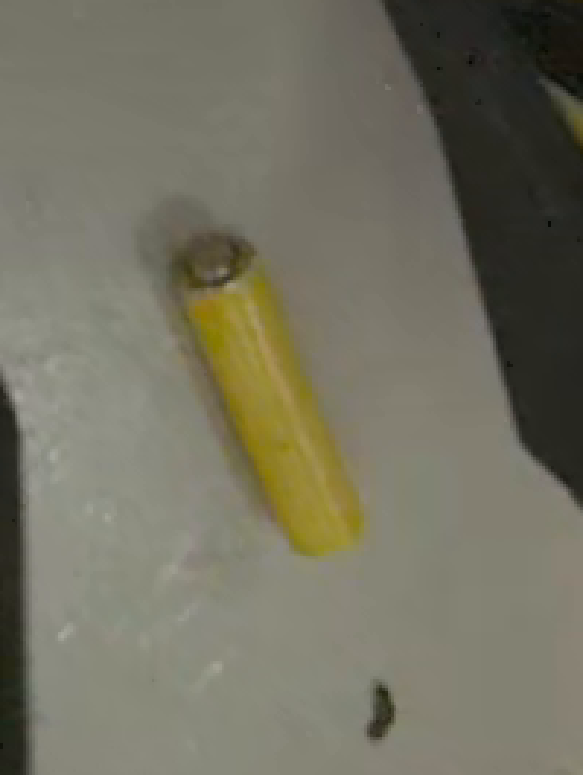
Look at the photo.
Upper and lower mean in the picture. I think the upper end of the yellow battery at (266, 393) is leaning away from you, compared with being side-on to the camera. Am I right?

Nope

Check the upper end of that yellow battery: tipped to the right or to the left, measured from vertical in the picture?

Left

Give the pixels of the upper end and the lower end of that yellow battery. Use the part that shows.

(201, 237) and (334, 555)

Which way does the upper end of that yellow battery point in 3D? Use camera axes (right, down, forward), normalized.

x=-0.30, y=-0.73, z=-0.61

